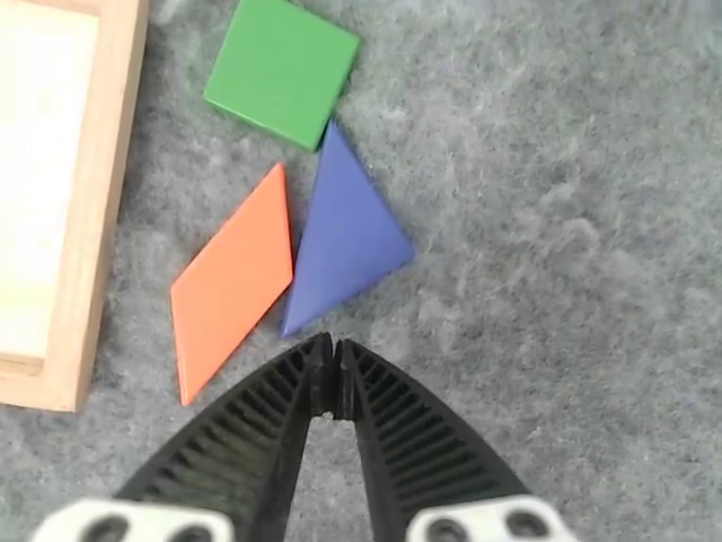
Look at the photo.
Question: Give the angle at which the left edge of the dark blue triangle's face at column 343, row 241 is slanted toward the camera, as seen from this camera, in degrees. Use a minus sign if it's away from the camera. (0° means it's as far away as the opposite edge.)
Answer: 2

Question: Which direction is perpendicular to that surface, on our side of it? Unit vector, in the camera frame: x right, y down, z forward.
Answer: x=0.06, y=0.03, z=-1.00

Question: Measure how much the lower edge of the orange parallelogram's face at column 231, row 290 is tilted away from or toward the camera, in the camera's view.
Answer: away by 4°

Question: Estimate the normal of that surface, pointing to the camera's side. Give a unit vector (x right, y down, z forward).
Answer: x=0.04, y=0.03, z=-1.00

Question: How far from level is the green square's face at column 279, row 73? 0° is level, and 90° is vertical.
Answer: 2°

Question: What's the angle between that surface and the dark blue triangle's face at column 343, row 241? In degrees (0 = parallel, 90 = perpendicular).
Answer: 4°

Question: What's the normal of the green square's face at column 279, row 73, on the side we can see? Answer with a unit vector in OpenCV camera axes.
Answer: x=0.09, y=0.10, z=-0.99

